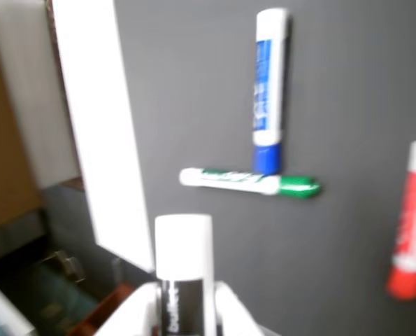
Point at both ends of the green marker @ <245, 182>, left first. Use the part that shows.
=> <179, 175> and <321, 190>
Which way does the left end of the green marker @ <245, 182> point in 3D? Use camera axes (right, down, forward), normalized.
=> [-0.82, -0.06, 0.57]
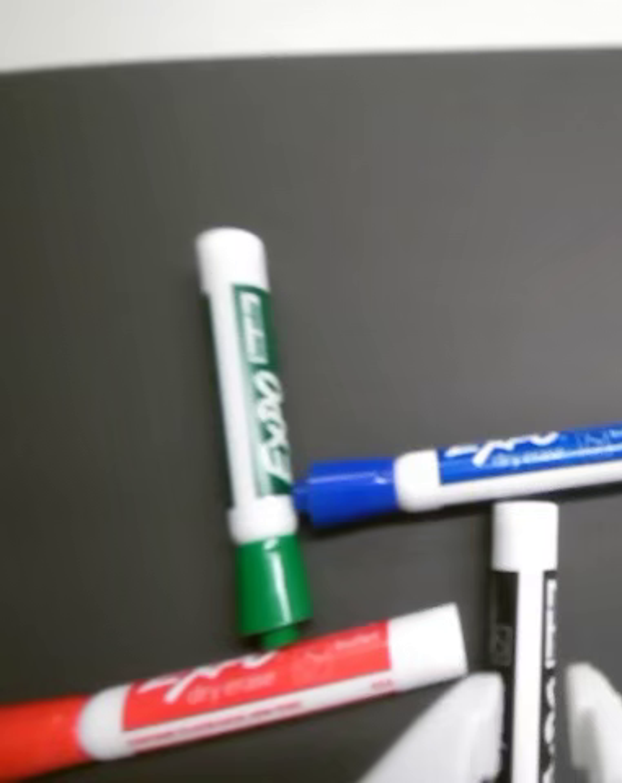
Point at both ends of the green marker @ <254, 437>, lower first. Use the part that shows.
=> <277, 647> and <231, 229>
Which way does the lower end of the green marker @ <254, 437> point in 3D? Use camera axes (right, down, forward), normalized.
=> [0.11, 0.96, -0.25]
